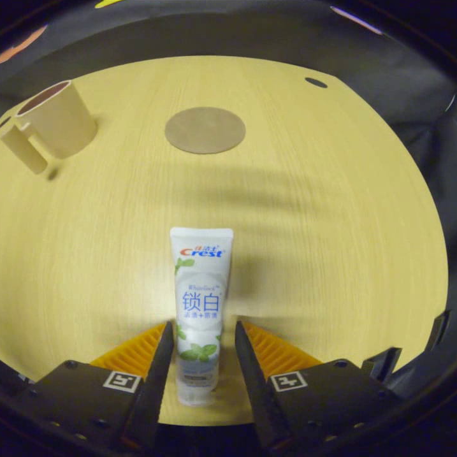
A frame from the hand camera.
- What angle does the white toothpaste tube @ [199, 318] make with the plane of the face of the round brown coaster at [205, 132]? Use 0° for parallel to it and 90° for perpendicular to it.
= 1 degree.
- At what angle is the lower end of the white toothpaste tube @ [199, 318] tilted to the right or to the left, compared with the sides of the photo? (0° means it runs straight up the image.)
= 3 degrees left.
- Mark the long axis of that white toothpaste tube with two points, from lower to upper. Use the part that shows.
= [195, 406] and [203, 227]
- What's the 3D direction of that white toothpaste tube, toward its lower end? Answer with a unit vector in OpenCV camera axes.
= x=-0.01, y=0.96, z=-0.29
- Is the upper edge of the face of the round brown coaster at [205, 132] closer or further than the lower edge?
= Further.
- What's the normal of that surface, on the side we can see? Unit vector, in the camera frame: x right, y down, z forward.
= x=0.09, y=-0.30, z=-0.95
